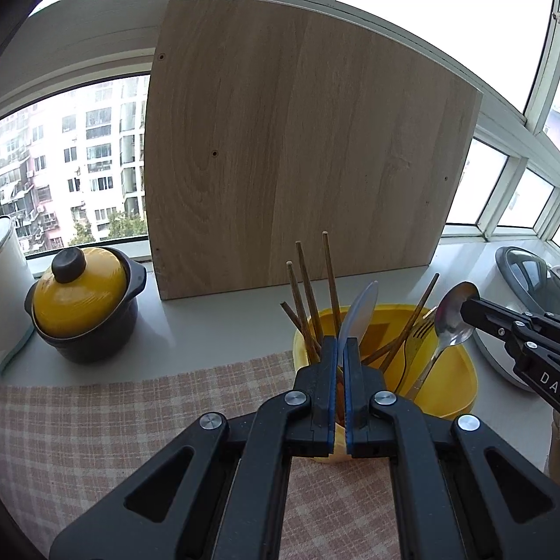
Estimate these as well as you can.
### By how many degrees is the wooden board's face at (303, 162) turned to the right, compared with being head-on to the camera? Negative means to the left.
22

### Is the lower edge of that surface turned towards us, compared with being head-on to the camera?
No.

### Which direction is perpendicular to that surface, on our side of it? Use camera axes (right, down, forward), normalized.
x=0.31, y=0.56, z=-0.77

